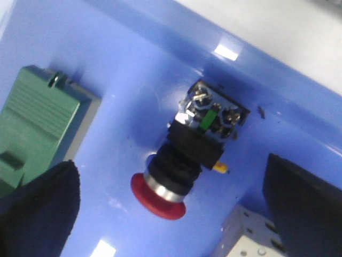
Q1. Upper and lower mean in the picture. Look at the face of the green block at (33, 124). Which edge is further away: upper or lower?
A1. Lower

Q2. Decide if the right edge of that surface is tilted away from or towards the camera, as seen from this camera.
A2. Towards

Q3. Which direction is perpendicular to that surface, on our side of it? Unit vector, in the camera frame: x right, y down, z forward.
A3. x=-0.12, y=0.15, z=-0.98

